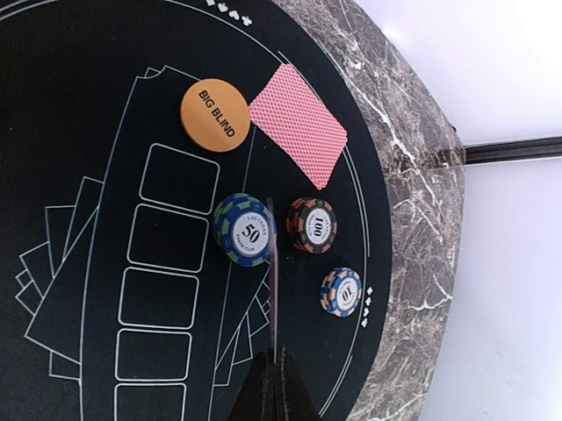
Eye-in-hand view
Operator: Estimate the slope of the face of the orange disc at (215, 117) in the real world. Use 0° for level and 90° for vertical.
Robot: 1 deg.
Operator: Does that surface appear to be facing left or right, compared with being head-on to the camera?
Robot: Right.
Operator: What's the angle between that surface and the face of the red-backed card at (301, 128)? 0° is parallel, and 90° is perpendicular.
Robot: 0 deg.
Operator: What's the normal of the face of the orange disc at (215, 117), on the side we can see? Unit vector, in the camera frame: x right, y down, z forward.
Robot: [0.63, -0.02, -0.78]
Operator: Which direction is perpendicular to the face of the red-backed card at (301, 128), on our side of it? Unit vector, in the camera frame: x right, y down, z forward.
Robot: [0.63, -0.02, -0.78]
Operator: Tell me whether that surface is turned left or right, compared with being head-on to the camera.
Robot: Right.
